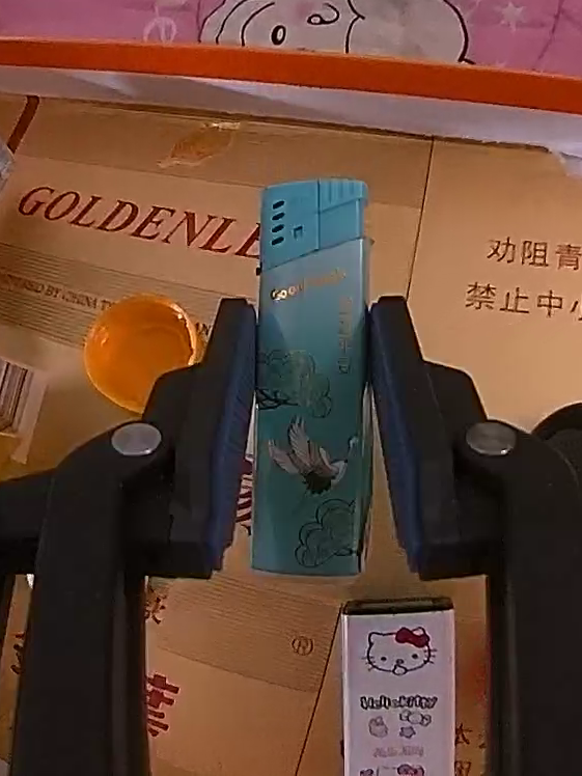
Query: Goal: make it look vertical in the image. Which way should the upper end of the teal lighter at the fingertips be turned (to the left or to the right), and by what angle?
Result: turn it to the right by 1°
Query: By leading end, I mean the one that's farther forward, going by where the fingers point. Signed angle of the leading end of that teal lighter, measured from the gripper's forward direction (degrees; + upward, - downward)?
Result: 47
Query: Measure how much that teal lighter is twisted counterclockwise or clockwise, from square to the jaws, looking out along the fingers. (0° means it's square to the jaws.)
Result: counterclockwise by 1°
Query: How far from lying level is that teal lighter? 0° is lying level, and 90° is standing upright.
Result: 6°
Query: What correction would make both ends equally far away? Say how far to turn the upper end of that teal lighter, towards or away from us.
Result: turn it towards us by 9°
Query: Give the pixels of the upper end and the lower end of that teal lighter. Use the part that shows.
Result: (311, 177) and (316, 577)
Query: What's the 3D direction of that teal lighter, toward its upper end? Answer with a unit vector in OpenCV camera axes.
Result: x=0.00, y=-0.99, z=0.12
